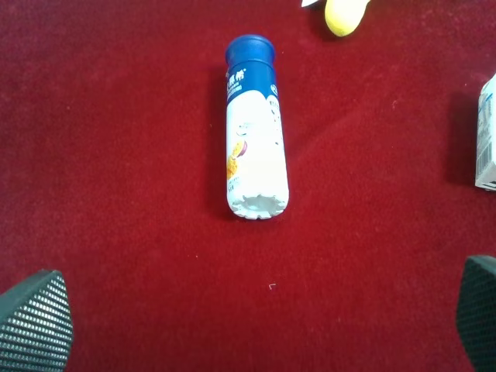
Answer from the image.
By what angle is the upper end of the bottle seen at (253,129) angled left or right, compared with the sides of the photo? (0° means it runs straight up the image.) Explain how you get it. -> Ends: upper (246,35); lower (259,218)
Result: 4 deg left
